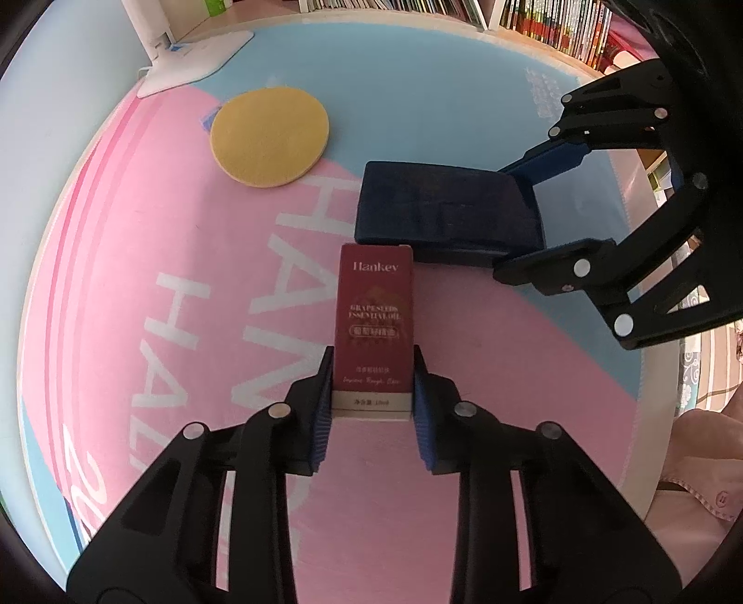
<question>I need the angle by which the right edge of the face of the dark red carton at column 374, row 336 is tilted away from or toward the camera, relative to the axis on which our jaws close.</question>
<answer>0 degrees</answer>
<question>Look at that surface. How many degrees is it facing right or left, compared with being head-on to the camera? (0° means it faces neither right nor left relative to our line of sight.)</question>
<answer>right by 1 degree</answer>
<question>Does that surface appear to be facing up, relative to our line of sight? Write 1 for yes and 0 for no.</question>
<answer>1</answer>
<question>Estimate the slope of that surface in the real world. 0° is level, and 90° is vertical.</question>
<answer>2 degrees</answer>
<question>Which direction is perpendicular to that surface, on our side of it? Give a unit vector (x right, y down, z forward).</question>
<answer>[0.01, -0.27, -0.96]</answer>
